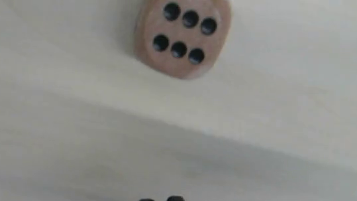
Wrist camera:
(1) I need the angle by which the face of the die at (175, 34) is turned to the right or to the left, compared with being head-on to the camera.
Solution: 9° to the right
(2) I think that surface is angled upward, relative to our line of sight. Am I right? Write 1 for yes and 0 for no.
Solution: 0
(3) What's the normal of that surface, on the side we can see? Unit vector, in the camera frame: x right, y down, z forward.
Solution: (0.16, 0.33, -0.93)
